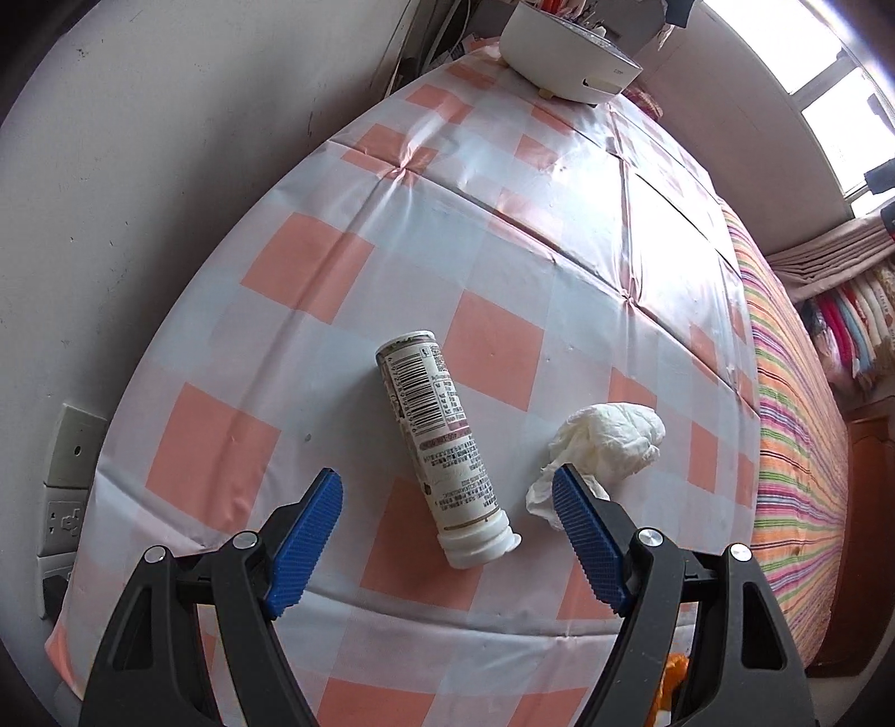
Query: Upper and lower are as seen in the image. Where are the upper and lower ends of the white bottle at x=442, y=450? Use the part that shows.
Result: x=400, y=336 and x=487, y=563
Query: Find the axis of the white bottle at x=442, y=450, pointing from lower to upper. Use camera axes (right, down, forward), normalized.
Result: x=-0.36, y=-0.91, z=0.22
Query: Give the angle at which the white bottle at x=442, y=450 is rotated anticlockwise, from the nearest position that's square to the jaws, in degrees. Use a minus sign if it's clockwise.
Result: 24
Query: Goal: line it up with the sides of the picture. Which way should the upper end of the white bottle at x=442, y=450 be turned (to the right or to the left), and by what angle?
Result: Turn it 21 degrees to the right
